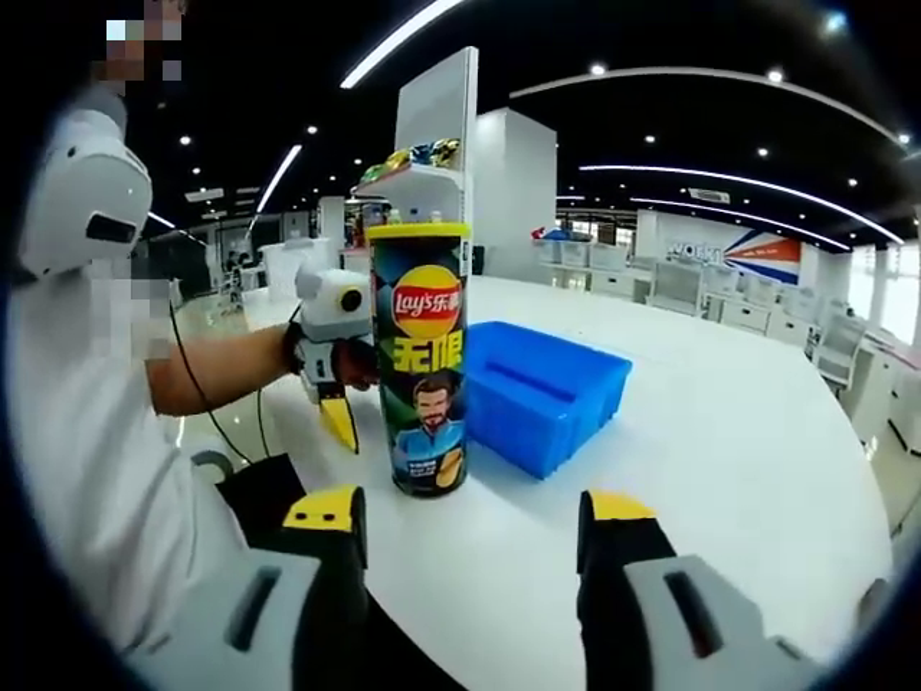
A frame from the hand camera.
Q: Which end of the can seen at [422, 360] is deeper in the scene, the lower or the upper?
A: lower
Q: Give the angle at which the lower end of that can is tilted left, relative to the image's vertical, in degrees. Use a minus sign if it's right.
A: -3
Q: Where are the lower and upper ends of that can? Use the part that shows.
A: [433, 496] and [419, 223]
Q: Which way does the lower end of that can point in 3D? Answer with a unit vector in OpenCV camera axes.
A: x=0.00, y=0.94, z=0.35
